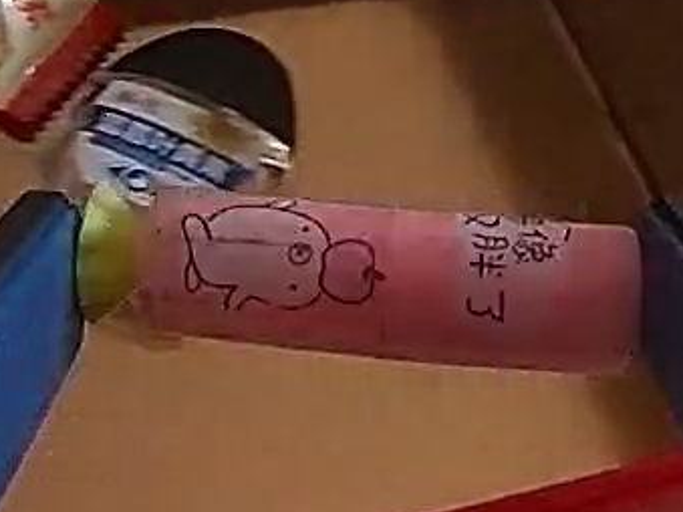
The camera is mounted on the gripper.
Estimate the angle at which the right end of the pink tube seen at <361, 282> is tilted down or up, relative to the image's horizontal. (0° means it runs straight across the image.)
4° down
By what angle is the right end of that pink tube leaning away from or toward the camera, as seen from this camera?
4° toward
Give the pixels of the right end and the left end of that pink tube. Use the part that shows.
<641, 299> and <82, 255>
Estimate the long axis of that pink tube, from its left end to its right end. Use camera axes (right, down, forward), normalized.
[0.99, 0.08, -0.09]
